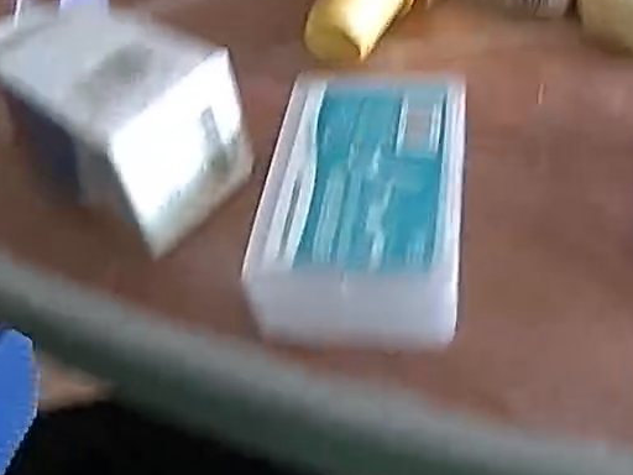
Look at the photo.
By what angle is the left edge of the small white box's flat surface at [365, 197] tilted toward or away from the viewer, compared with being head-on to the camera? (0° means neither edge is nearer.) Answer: 7 degrees away.
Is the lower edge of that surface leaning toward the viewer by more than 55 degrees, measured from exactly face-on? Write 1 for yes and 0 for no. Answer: 0
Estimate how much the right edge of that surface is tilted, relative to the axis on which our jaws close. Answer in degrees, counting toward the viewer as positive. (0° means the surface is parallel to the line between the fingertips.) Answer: 6
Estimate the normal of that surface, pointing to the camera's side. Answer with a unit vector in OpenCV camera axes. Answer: (-0.14, -0.63, -0.76)
